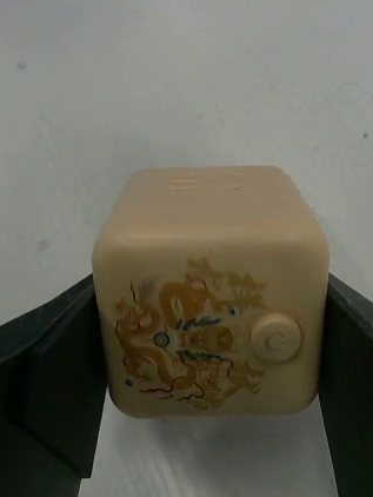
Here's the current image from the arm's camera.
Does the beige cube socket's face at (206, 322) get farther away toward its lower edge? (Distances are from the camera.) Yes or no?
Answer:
yes
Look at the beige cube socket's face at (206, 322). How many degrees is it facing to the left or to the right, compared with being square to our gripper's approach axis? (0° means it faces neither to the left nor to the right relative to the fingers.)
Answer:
2 degrees right
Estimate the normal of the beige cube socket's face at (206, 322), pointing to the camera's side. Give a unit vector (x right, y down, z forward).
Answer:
x=-0.03, y=0.35, z=-0.94
